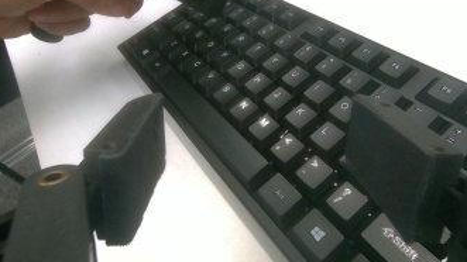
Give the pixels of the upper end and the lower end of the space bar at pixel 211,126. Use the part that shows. 160,71 and 263,182
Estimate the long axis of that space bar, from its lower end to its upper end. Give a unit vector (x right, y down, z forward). x=-0.57, y=-0.57, z=0.59
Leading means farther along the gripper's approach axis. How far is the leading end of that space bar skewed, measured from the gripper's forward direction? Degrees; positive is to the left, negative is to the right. 35
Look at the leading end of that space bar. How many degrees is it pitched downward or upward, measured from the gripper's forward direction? 18° up.
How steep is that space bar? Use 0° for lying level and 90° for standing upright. 1°.
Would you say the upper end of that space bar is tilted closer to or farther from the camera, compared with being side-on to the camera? Farther.
